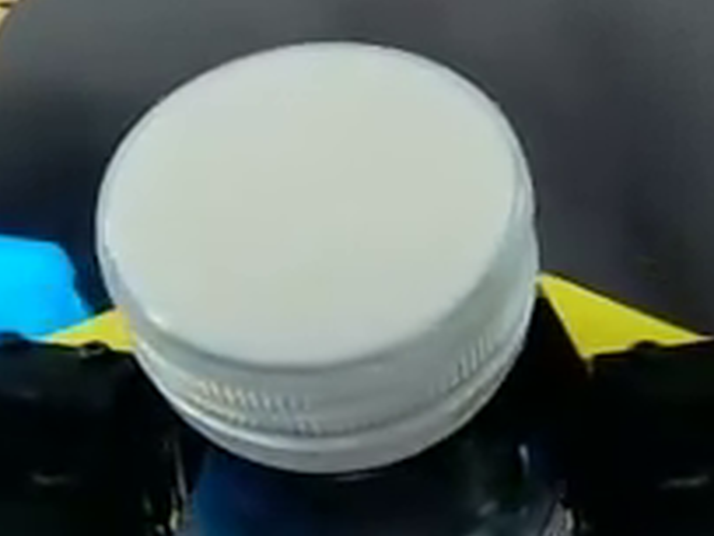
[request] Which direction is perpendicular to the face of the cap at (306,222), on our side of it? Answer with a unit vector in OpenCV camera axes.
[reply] (-0.08, -0.39, -0.92)
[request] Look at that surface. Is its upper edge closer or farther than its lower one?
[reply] farther
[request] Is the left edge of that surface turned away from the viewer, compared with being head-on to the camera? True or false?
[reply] true
